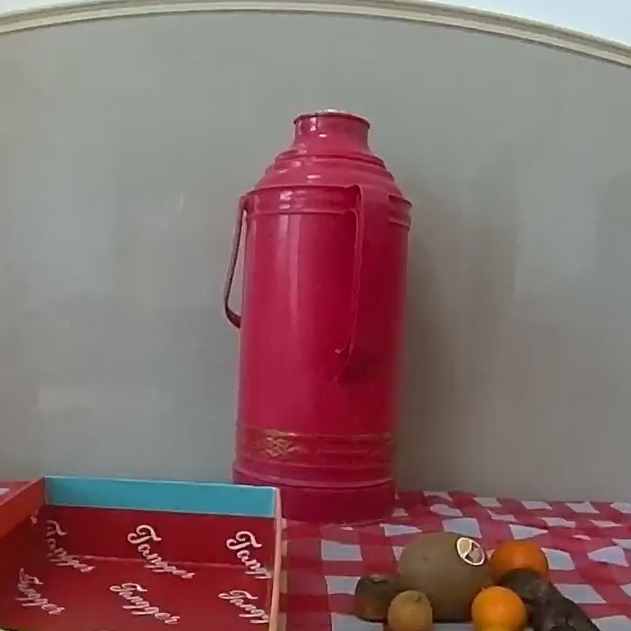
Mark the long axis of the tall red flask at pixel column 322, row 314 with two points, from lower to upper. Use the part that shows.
column 317, row 521 and column 325, row 110

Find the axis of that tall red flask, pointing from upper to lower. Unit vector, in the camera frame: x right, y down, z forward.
[-0.02, 1.00, -0.01]

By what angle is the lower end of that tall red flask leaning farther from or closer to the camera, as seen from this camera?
0 degrees.

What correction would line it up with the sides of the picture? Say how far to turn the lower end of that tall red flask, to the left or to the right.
Turn it 1 degree to the right.

